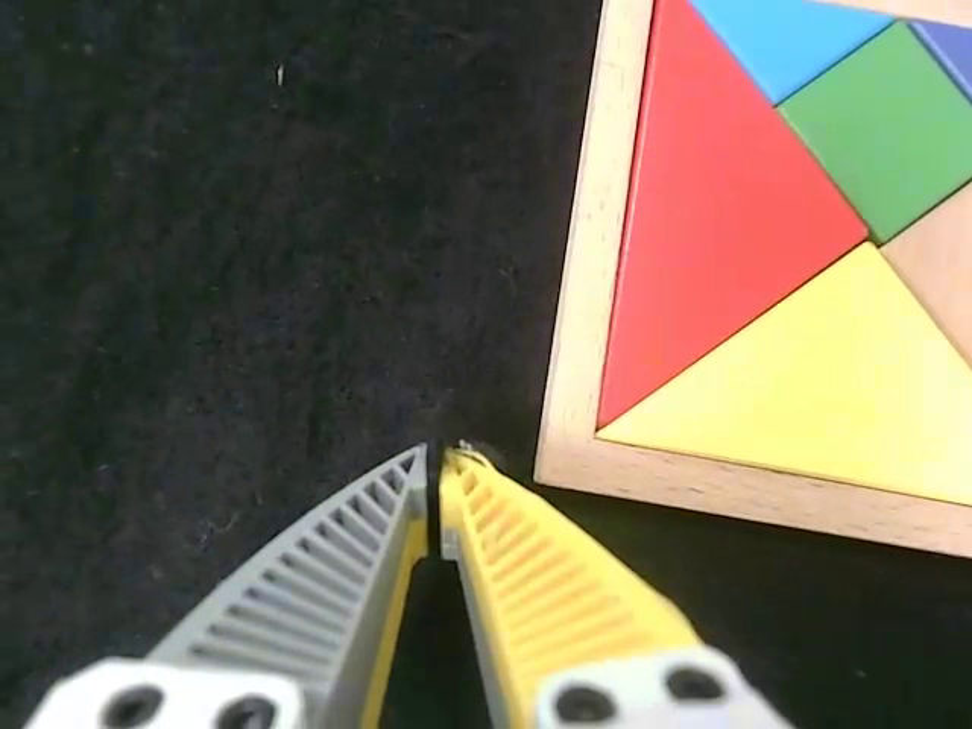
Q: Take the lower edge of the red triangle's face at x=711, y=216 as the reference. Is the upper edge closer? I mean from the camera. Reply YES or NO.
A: NO
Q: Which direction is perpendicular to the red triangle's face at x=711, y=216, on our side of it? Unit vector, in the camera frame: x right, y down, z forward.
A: (0.03, -0.11, -0.99)
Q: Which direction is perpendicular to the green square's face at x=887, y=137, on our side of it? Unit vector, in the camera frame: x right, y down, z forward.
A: (-0.01, -0.10, -0.99)
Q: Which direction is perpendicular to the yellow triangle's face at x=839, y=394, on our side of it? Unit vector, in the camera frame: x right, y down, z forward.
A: (0.02, -0.09, -1.00)
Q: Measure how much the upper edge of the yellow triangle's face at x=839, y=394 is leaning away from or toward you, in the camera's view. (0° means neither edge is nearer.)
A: 4° away from me
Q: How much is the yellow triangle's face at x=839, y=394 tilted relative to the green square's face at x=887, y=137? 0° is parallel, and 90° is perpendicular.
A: 2°
